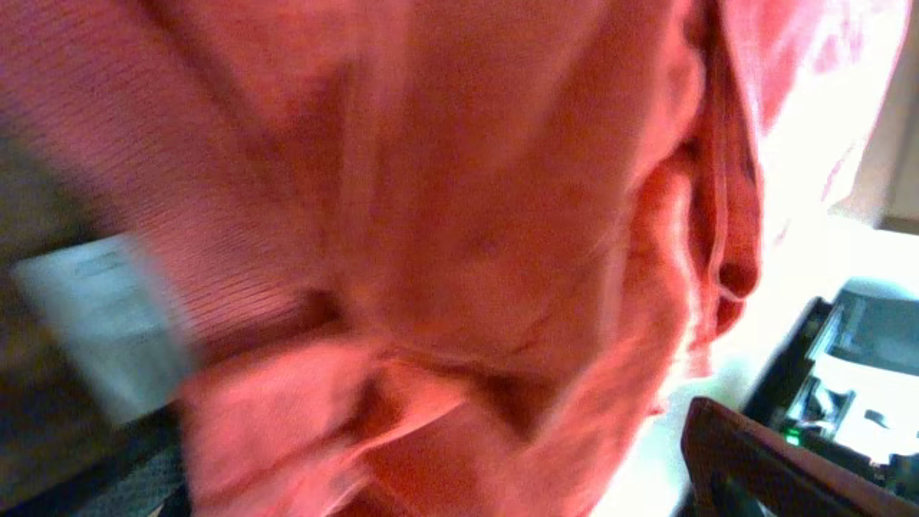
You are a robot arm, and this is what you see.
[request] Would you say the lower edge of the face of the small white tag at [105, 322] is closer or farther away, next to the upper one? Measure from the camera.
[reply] Farther away
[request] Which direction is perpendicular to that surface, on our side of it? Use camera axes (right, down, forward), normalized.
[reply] (0.60, 0.26, -0.76)
